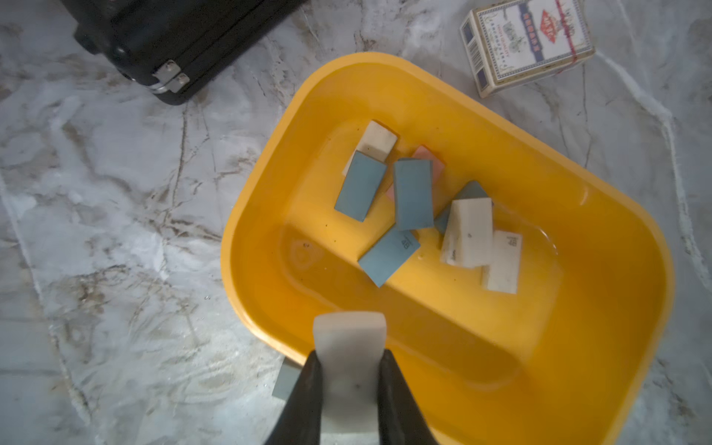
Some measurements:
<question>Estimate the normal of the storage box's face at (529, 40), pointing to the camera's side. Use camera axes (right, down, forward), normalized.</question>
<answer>[0.05, -0.02, -1.00]</answer>
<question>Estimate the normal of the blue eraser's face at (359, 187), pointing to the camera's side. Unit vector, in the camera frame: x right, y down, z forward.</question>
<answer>[-0.12, 0.33, -0.94]</answer>
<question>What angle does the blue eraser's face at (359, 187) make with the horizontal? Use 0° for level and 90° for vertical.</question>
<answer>23°</answer>
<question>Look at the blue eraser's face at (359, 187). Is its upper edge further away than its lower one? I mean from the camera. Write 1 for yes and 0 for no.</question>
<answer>0</answer>
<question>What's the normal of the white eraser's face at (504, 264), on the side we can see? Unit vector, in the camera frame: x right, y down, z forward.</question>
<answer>[0.06, -0.05, -1.00]</answer>
